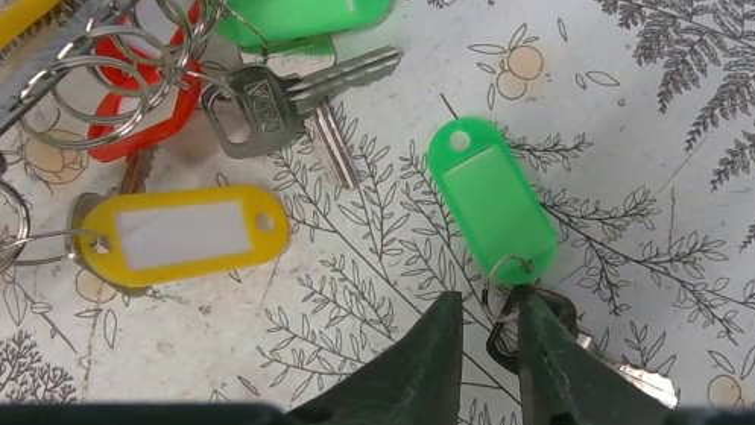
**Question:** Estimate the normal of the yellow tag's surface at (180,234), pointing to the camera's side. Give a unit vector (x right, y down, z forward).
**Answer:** [0.61, -0.28, -0.74]

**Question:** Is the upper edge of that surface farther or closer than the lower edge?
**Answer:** farther

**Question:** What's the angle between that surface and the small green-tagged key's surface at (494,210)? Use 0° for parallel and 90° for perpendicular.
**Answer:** 56 deg

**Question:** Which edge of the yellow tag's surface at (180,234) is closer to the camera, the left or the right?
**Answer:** left

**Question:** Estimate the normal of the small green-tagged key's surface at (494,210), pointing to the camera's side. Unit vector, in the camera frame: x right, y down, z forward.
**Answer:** [-0.29, -0.12, -0.95]

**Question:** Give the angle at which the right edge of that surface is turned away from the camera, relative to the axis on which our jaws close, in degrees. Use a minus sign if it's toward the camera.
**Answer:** -5

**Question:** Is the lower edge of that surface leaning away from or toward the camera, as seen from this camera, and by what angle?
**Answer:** toward by 7 deg

